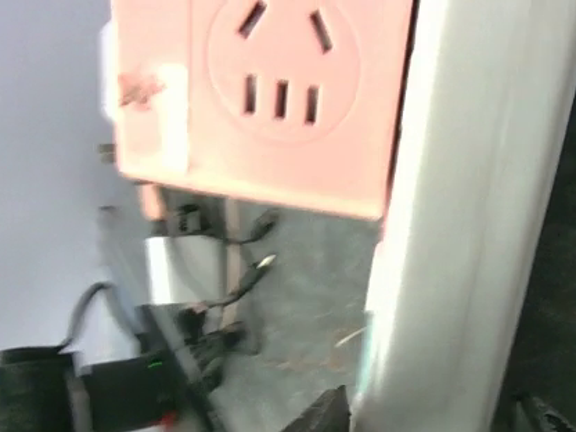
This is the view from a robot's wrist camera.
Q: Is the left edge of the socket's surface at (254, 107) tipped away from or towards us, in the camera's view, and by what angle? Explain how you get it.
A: Normal (right, down, forward): (-0.09, 0.14, -0.99)
Result: 8° away
